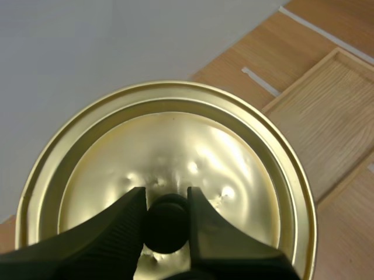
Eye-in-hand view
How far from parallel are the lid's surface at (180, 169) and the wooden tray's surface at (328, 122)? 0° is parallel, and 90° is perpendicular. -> 15 deg
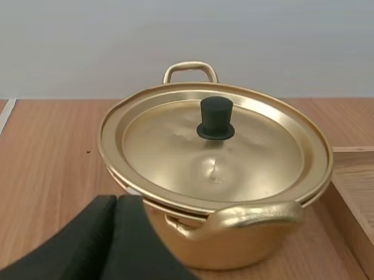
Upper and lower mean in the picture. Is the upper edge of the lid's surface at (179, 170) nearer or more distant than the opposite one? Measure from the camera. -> more distant
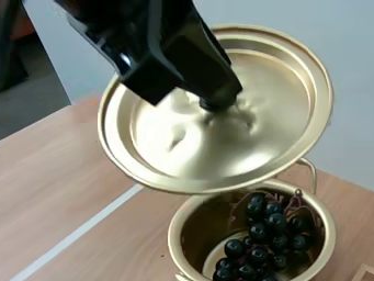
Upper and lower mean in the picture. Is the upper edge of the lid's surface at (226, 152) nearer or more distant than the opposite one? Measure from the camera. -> more distant
